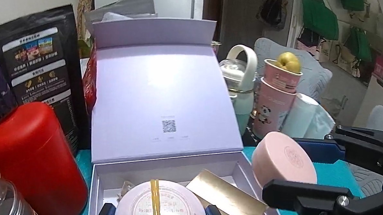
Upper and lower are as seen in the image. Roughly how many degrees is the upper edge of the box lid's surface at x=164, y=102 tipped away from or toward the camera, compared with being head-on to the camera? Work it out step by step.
Normal (right, down, forward): [0.23, -0.50, -0.84]
Result: 32 degrees away.

